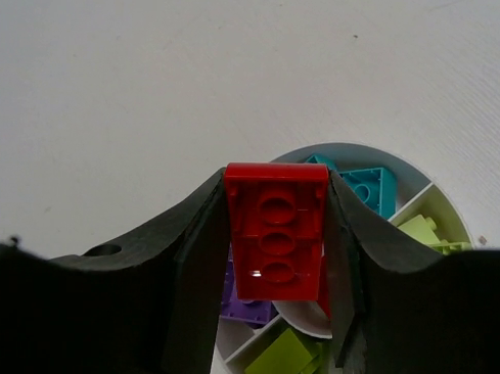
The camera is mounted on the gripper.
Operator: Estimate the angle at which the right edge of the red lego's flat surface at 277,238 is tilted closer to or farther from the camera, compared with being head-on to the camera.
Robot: 3 degrees closer to the camera
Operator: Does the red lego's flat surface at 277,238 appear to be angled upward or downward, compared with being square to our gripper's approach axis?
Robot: upward
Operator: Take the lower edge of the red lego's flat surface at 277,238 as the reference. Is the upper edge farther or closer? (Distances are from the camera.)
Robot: closer
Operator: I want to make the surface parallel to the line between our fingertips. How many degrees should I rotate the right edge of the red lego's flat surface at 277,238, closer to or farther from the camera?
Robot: 0 degrees
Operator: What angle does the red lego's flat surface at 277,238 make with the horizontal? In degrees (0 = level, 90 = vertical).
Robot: 48 degrees
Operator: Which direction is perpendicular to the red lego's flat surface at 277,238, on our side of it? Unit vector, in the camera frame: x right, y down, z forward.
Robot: x=-0.11, y=0.51, z=-0.85
